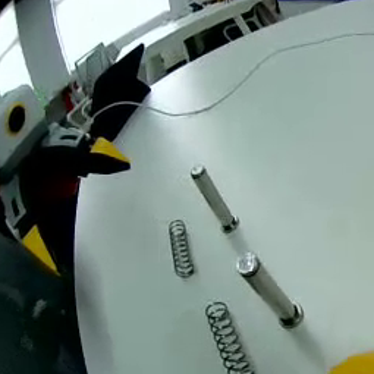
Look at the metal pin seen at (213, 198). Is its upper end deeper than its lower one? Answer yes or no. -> No
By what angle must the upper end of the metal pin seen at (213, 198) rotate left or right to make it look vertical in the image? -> Turn it 32° right
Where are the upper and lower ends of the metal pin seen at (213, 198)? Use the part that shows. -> (195, 166) and (234, 229)
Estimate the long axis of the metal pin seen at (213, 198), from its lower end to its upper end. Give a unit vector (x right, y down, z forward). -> [-0.51, -0.70, -0.51]
